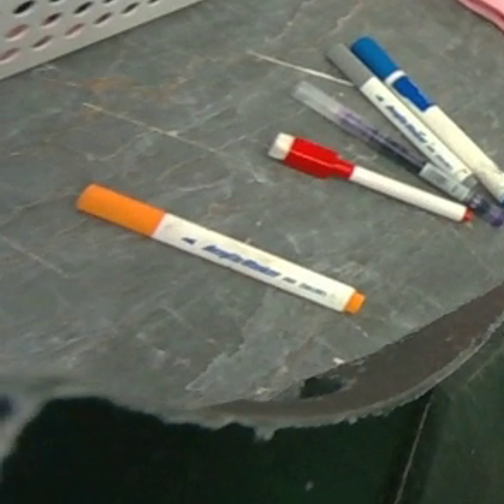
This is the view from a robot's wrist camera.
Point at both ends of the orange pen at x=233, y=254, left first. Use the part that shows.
x=81, y=194 and x=362, y=306

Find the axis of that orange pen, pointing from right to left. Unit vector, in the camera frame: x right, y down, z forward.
(-0.89, -0.46, 0.01)

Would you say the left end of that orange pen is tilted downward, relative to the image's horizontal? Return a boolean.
false

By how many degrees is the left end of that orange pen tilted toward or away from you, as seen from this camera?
1° away from me

